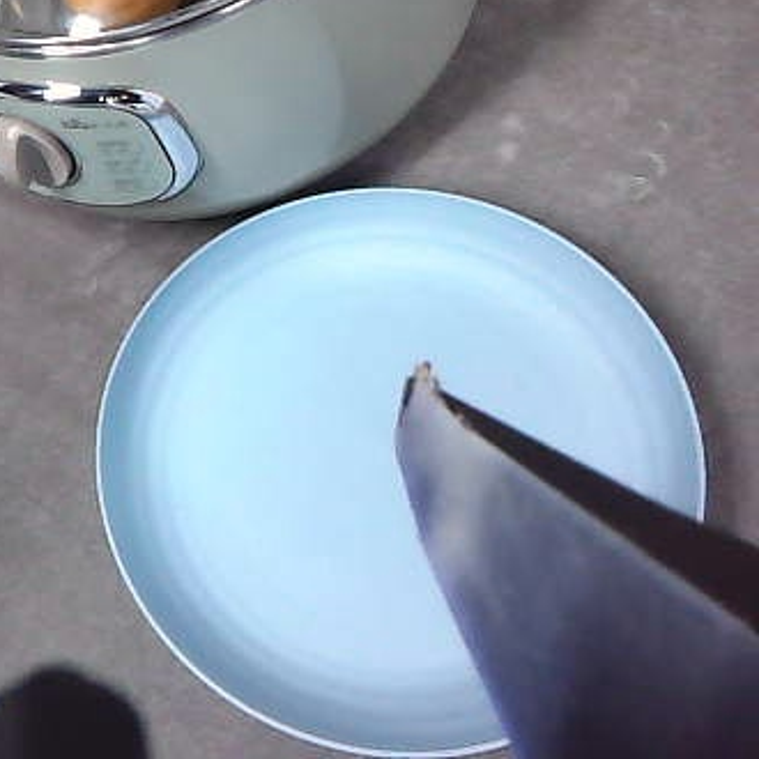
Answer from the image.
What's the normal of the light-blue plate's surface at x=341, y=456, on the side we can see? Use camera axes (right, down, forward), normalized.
(-0.08, -0.34, -0.94)
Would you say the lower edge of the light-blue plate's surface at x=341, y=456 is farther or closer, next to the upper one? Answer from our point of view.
Closer.
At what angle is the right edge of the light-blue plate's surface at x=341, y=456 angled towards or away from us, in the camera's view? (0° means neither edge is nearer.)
7 deg towards.
